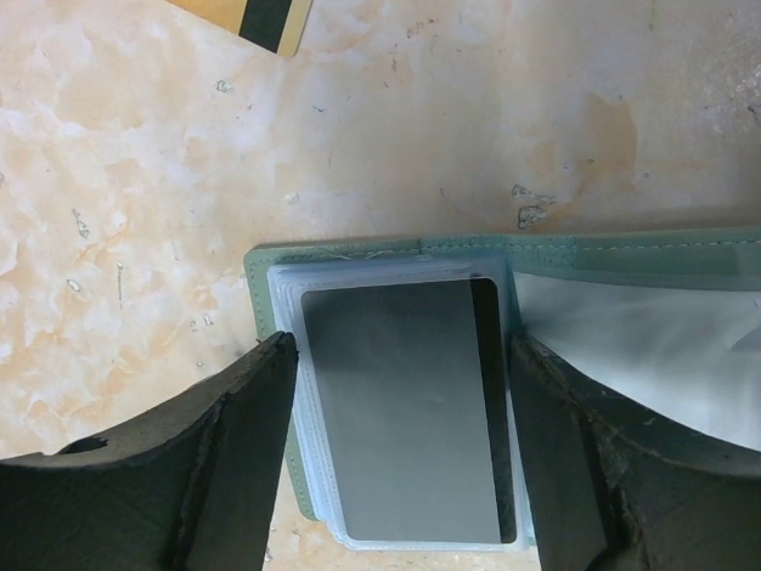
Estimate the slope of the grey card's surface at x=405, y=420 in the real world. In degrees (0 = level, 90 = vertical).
3 deg.
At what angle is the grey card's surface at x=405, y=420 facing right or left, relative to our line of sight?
16 deg left.
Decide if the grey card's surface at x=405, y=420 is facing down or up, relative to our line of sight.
Down.
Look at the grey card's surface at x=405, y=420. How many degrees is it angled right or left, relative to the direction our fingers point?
16 deg left.
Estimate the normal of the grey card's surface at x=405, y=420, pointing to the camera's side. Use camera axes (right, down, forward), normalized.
[-0.28, 0.34, -0.90]
